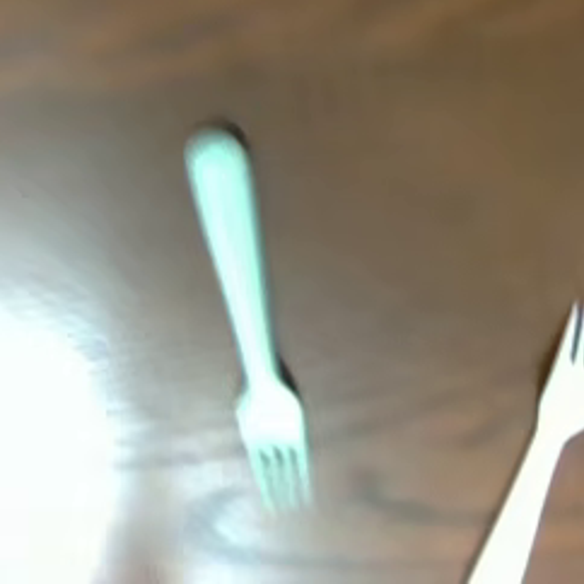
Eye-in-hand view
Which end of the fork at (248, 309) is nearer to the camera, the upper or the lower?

Upper.

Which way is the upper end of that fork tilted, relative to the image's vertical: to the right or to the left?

Left.

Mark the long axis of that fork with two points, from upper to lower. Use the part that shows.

(210, 127) and (289, 508)

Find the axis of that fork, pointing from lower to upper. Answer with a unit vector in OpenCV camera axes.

[-0.17, -0.90, -0.40]

